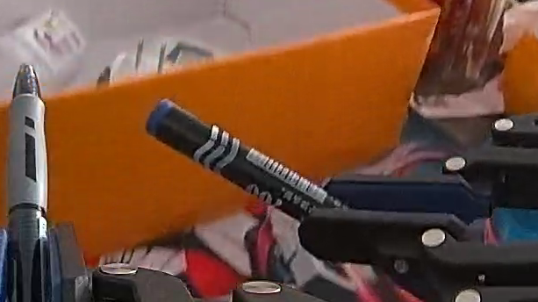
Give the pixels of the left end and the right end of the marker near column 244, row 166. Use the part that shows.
column 149, row 114 and column 338, row 217
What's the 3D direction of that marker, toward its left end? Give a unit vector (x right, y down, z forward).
x=-0.88, y=-0.47, z=0.01
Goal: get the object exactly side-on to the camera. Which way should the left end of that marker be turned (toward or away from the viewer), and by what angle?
turn it toward the viewer by 2 degrees
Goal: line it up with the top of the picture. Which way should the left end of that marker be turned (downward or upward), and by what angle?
turn it downward by 29 degrees
